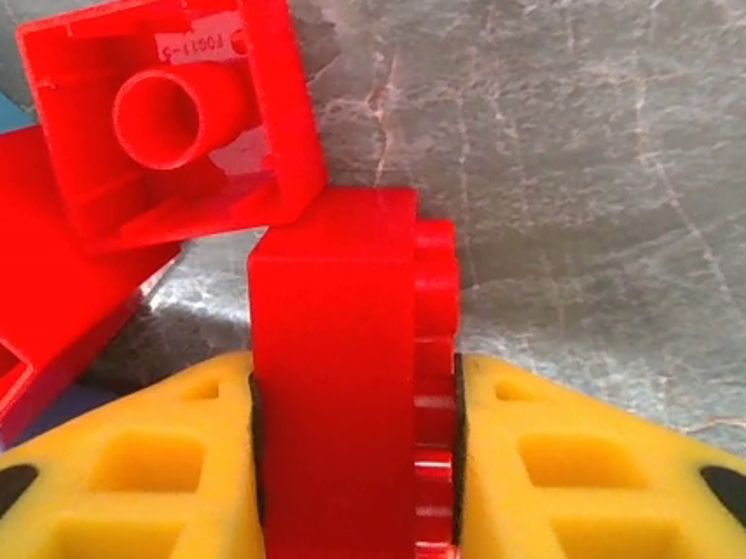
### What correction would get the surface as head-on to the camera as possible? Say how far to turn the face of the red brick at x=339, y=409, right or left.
turn it right by 8 degrees

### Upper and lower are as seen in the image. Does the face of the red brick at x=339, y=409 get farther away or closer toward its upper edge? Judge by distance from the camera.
closer

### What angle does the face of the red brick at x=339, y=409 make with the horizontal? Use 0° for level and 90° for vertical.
5 degrees

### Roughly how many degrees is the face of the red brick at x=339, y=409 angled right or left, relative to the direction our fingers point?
left by 5 degrees

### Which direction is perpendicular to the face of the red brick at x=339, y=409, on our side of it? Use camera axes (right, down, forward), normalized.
(-0.08, 0.33, -0.94)

